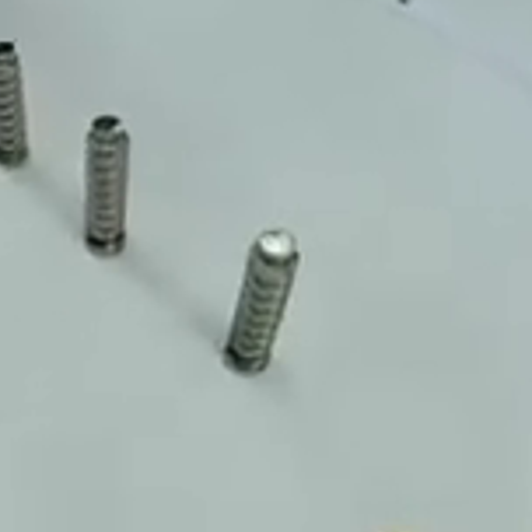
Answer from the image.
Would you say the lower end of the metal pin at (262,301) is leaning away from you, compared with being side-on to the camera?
yep

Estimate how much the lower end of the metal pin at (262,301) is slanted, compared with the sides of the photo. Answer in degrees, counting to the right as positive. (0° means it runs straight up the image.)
-16

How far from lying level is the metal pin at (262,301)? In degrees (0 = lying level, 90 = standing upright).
90°

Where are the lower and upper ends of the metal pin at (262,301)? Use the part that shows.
(241,371) and (281,230)

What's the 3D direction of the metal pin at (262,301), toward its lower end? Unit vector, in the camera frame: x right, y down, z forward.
[-0.18, 0.69, 0.70]

